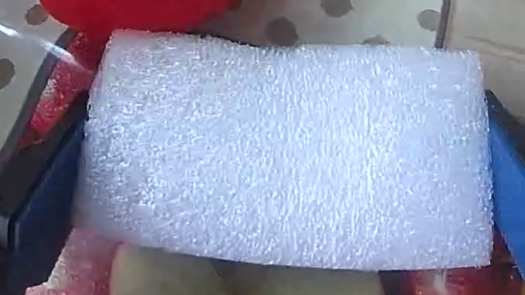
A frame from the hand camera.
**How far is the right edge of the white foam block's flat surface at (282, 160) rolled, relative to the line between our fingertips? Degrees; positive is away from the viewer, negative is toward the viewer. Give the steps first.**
Normal (right, down, forward): (-0.06, -0.22, -0.97)
Line between the fingertips: (1.00, 0.01, -0.04)
Result: -1

